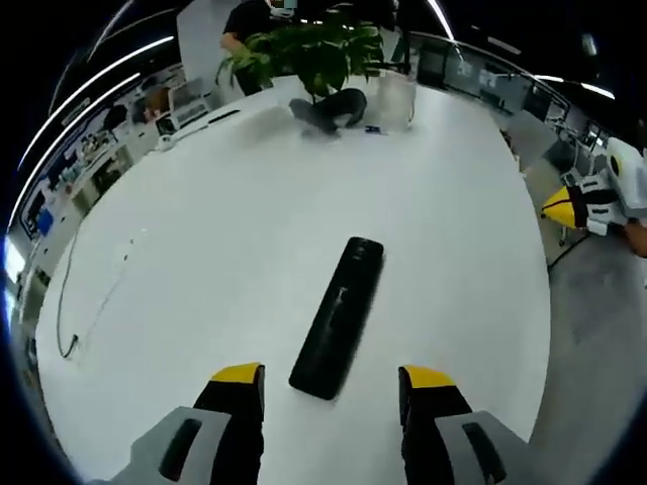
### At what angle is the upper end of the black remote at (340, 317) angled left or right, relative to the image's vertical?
Right by 21°

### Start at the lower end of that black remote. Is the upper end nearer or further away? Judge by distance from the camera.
Further away

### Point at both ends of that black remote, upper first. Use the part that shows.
(368, 239) and (310, 394)

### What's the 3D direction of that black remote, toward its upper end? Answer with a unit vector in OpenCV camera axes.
(0.37, -0.75, 0.54)

